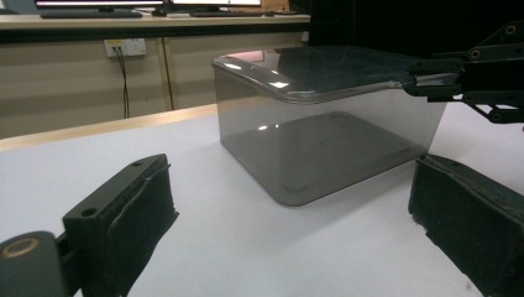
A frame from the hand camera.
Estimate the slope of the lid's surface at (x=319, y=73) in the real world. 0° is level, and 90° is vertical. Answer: 1°
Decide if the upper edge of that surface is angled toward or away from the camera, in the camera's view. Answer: away from the camera
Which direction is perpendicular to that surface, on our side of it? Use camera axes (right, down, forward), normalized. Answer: [0.02, -0.87, -0.50]
